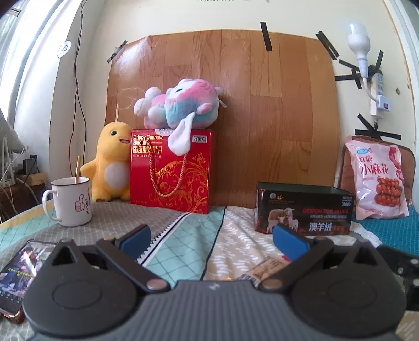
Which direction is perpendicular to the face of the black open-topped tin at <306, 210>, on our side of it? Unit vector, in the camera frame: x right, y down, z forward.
[-0.17, 0.04, -0.98]
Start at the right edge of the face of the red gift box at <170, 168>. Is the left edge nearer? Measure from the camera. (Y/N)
N
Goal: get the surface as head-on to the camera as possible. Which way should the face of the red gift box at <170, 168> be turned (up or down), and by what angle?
Turn it up by 5 degrees
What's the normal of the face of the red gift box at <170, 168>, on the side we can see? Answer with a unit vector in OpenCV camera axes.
[-0.15, 0.09, -0.99]
